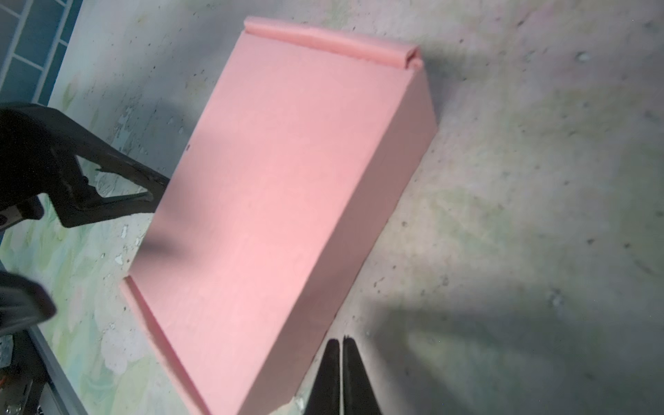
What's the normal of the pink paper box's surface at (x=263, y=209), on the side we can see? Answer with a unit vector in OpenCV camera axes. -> [-0.45, -0.22, -0.87]
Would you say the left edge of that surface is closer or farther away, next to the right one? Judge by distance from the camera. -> farther away
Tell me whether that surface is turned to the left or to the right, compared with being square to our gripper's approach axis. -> left
